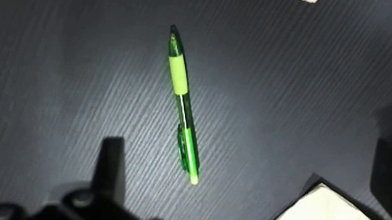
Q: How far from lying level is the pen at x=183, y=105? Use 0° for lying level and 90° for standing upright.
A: 1 degree.
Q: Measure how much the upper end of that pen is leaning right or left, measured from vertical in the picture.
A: Left by 7 degrees.
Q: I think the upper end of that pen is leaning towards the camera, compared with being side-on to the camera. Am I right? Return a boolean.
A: True
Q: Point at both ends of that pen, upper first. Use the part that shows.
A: x=172, y=25 and x=193, y=185
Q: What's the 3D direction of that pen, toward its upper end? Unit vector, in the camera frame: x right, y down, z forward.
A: x=-0.10, y=-0.86, z=-0.50
